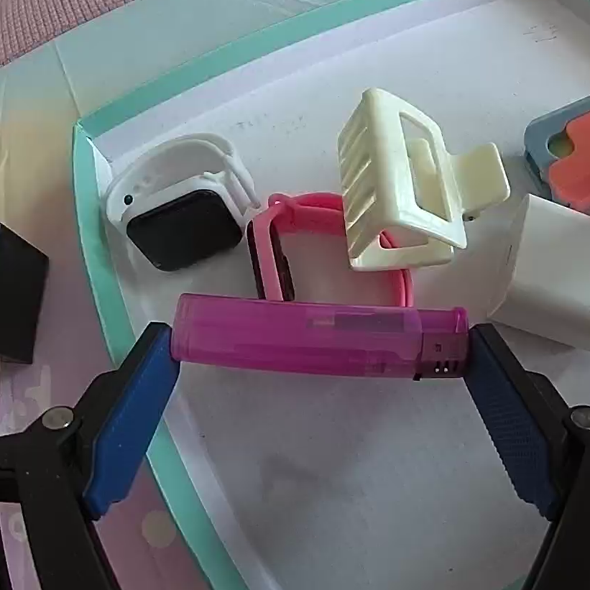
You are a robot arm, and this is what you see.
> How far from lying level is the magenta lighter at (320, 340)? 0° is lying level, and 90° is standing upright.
6 deg
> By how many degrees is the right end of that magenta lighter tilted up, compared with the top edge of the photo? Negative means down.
-5
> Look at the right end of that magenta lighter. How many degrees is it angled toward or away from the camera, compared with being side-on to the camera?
toward the camera by 1 deg
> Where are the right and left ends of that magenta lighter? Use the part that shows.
(468, 349) and (173, 322)
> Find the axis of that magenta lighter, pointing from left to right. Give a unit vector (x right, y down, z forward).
(0.99, 0.09, -0.08)
